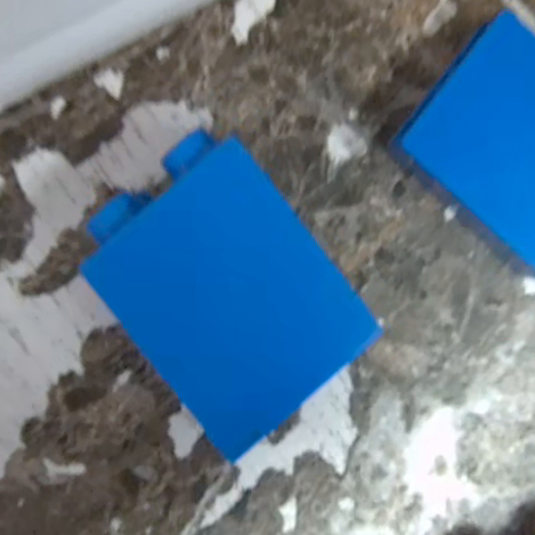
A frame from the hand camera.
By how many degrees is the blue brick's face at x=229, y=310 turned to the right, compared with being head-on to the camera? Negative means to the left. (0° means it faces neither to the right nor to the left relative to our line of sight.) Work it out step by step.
Normal (right, down, forward): [-0.02, 0.12, -0.99]
Result: -4
